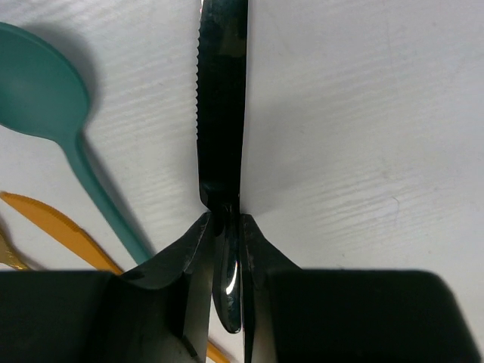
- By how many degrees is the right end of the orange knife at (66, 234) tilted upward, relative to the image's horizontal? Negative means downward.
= -37
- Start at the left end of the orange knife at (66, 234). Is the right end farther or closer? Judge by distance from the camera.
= farther
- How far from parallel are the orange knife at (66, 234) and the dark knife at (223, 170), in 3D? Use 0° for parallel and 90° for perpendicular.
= 35°
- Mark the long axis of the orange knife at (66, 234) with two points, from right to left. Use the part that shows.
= (120, 274) and (5, 188)
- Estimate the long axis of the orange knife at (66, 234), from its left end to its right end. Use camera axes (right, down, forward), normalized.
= x=0.57, y=0.70, z=0.44
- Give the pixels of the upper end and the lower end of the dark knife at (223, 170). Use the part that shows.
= (217, 0) and (228, 332)
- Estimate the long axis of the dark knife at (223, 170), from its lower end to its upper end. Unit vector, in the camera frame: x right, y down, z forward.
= x=0.00, y=-0.88, z=-0.47
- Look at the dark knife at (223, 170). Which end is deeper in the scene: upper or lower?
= the lower end
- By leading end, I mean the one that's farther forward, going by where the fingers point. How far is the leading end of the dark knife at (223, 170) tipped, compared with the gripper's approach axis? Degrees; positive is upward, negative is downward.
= 69
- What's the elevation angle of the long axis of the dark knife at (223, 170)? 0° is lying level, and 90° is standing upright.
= 2°
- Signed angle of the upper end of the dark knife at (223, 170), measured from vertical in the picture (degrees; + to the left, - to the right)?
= 2
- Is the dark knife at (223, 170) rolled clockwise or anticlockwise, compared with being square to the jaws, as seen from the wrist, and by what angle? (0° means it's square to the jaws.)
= 0°
